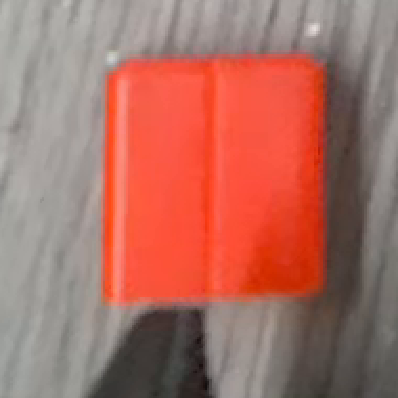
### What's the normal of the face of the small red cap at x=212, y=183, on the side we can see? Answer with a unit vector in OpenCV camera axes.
[-0.05, 0.18, -0.98]

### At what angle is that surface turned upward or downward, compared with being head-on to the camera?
Downward by 10 deg

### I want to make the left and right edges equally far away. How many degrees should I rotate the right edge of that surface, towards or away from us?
Turn it away from us by 2 deg

